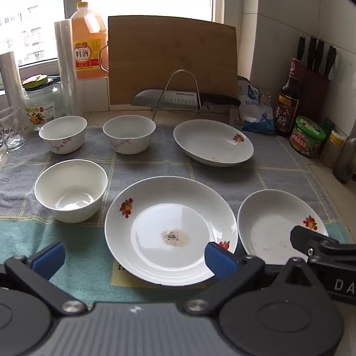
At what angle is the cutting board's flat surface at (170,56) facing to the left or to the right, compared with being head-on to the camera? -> right by 12°
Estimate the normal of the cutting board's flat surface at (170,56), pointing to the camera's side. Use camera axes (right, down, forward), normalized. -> x=0.22, y=0.38, z=-0.90
